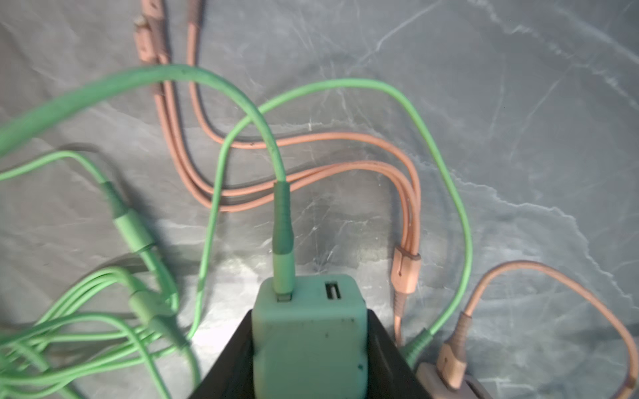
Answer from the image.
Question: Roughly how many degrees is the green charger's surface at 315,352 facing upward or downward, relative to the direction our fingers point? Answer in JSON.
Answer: {"direction": "up", "degrees": 21}

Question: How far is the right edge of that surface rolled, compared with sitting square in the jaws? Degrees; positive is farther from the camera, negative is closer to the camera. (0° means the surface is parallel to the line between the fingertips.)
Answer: 2

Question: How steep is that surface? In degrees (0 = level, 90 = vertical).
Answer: 3 degrees.

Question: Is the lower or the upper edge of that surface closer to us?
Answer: Upper.

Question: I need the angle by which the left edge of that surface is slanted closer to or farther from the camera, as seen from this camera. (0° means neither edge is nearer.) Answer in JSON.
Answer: {"direction": "closer", "degrees": 4}

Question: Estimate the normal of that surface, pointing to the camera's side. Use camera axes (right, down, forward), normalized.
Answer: [0.08, 0.13, -0.99]

